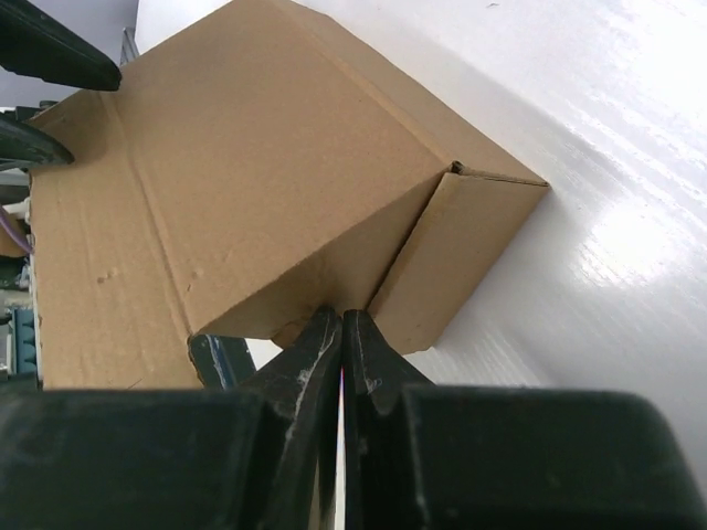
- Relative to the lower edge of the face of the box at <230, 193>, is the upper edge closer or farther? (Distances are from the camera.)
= farther
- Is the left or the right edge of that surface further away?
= the left edge
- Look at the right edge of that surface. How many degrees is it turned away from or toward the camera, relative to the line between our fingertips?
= 19° toward the camera
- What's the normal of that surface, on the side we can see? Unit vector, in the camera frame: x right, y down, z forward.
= [-0.32, -0.46, -0.83]
